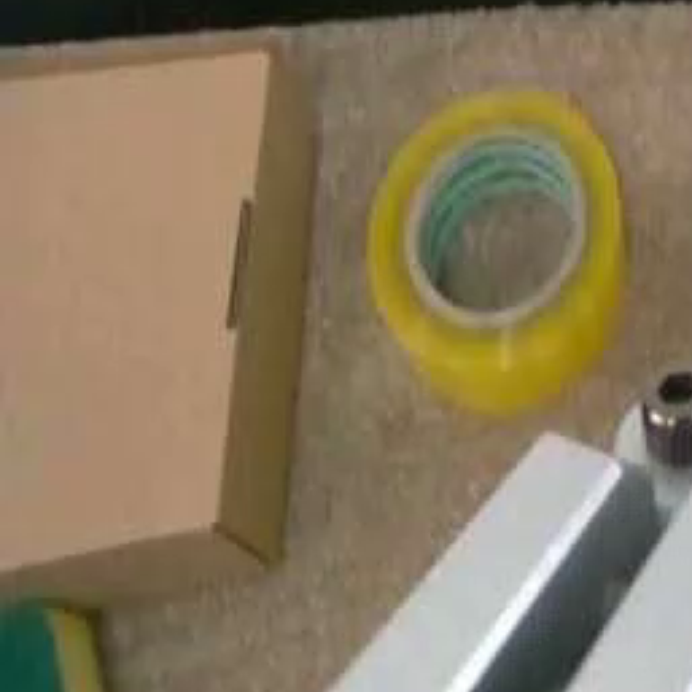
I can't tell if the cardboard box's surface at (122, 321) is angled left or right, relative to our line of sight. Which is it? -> left
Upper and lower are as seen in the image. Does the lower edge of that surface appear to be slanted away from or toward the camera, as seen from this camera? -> toward
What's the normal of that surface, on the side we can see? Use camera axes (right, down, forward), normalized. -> (-0.28, -0.44, -0.86)
